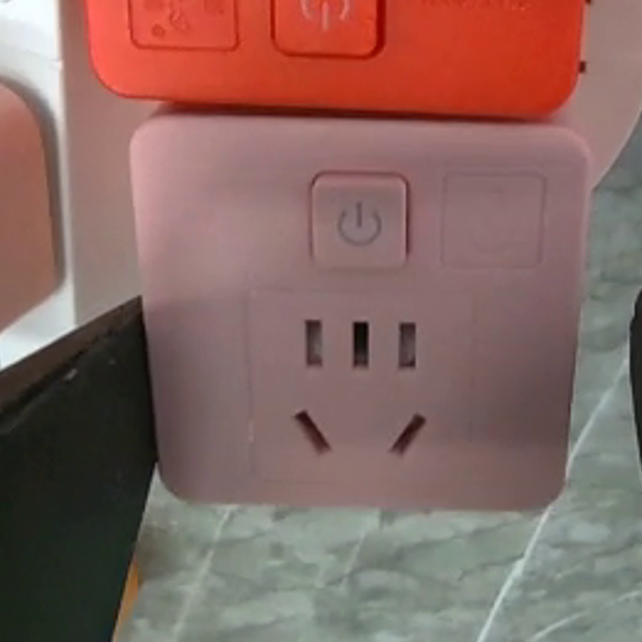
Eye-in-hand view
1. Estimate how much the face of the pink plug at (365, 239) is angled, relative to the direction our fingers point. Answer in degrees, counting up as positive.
29
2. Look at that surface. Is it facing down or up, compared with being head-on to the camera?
down
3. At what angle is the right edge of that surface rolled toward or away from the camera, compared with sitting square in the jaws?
0 degrees
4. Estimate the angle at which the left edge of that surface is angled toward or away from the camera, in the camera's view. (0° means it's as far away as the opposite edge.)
4 degrees away from the camera
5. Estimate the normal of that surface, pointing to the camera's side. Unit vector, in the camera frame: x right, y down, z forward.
x=-0.11, y=0.46, z=-0.88
